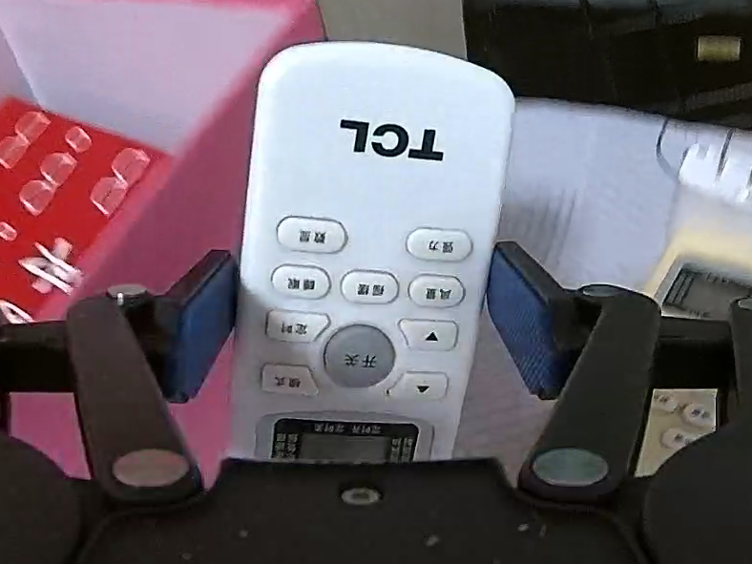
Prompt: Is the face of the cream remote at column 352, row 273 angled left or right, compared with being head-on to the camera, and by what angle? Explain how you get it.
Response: Normal (right, down, forward): x=0.08, y=0.27, z=-0.96
Result: 3 degrees right

